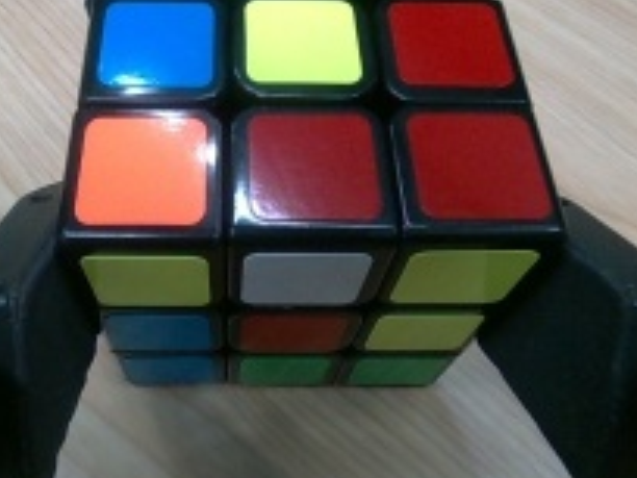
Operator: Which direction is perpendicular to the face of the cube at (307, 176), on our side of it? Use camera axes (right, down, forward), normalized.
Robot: [0.14, -0.43, -0.89]
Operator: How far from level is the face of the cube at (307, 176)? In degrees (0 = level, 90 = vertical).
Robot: 3°.
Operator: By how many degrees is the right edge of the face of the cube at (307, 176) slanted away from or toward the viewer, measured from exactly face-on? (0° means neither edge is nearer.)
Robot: 8° away from the viewer.
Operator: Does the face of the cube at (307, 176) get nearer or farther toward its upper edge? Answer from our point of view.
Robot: Farther.
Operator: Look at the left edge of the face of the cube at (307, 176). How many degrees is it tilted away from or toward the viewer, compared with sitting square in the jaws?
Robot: 0°.
